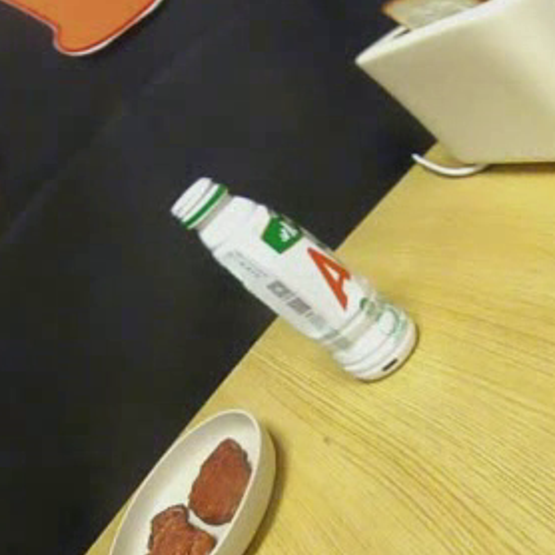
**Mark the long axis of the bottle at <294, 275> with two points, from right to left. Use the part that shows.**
<398, 366> and <184, 192>

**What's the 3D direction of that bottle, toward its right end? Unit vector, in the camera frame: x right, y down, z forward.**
[0.72, 0.68, 0.13]

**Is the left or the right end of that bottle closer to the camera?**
Left.

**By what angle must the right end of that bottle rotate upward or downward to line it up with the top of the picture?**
Turn it 39 deg up.

